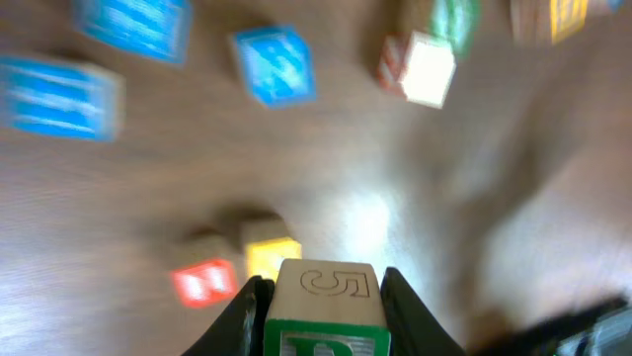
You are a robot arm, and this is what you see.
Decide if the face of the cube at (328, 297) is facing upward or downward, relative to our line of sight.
Up.
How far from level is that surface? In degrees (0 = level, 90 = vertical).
88 deg.
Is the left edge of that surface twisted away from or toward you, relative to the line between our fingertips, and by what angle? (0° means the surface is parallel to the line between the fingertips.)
3 deg toward.
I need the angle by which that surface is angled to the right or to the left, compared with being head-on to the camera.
8 deg right.
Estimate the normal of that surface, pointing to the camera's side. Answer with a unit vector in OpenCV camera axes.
x=0.07, y=-0.95, z=-0.31
